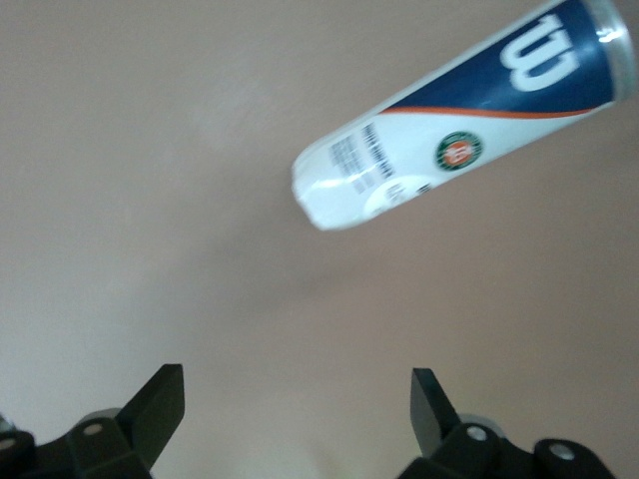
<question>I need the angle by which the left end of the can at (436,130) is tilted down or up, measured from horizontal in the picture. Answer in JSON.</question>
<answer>{"direction": "down", "degrees": 28}</answer>
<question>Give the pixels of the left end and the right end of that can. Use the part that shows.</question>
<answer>(299,204) and (626,27)</answer>
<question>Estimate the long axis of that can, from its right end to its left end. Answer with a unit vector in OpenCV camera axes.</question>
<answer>[-0.81, 0.38, 0.45]</answer>
